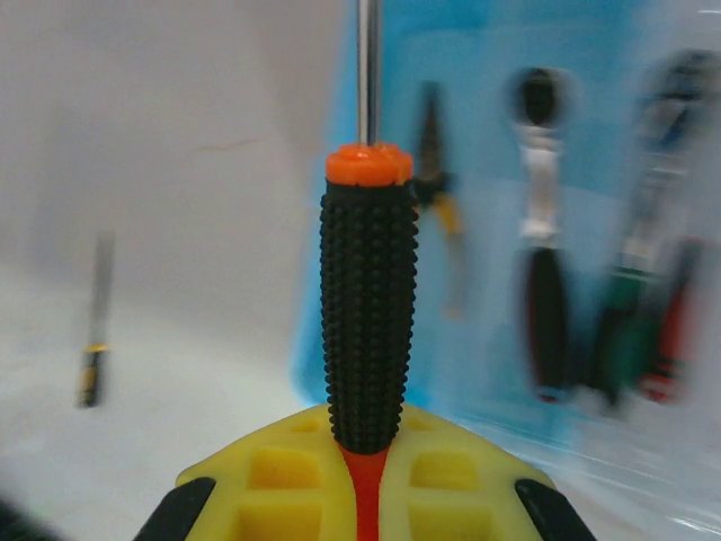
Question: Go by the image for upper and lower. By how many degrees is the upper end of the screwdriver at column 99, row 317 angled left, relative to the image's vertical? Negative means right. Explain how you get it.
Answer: Ends: upper column 107, row 232; lower column 91, row 407
Result: -5

